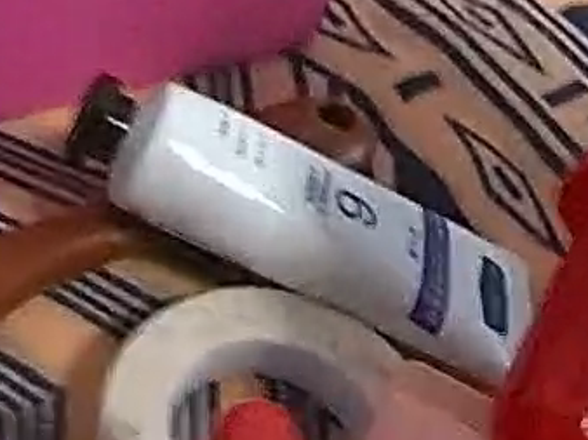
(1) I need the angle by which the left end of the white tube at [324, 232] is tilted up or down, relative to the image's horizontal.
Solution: 27 degrees up
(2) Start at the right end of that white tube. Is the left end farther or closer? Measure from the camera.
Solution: closer
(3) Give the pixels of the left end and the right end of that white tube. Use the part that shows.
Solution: [122, 131] and [526, 333]
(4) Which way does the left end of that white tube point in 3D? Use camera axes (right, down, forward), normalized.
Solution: [-0.83, -0.41, -0.37]
